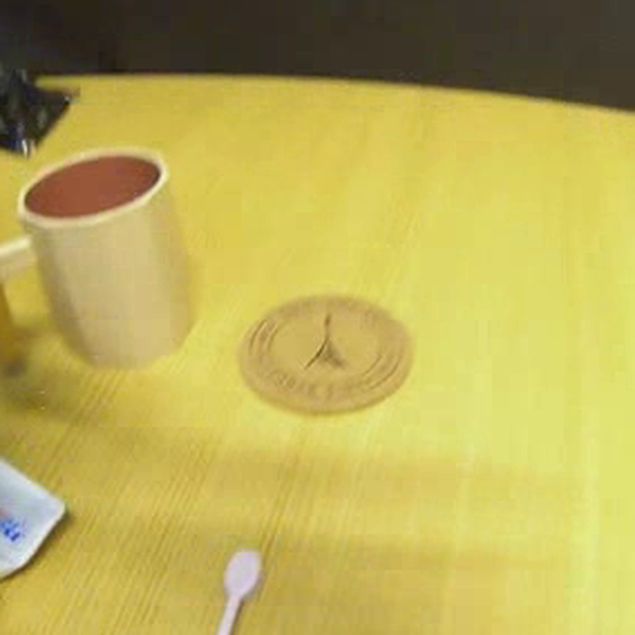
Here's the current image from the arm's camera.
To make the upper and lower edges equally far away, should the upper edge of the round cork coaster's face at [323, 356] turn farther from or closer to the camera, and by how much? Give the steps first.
Normal (right, down, forward): [-0.05, -0.74, -0.67]
Result: Turn it closer to the camera by 44°

